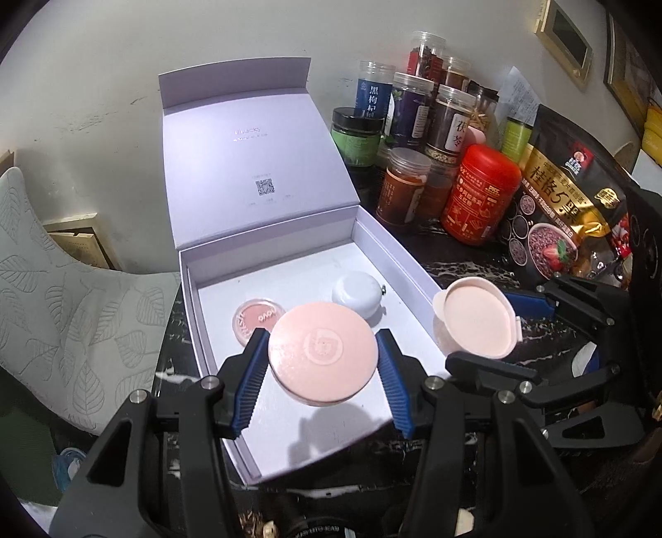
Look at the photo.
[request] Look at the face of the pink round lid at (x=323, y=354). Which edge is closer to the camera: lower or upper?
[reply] Lower
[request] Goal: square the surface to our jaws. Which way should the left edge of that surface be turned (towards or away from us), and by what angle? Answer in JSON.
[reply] {"turn": "away", "degrees": 5}
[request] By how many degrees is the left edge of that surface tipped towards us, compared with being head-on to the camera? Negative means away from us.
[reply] 6
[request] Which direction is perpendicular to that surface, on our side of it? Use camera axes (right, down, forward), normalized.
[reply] x=0.12, y=-0.59, z=-0.80
